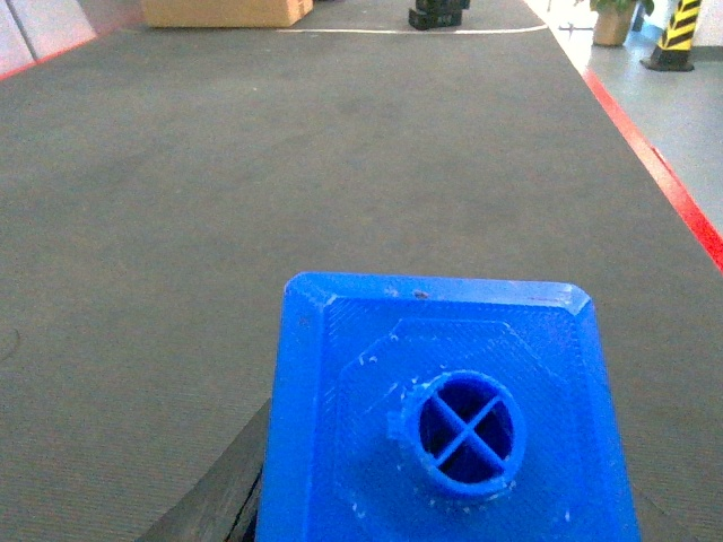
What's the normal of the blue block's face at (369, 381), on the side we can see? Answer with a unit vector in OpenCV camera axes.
(0.04, -0.31, -0.95)
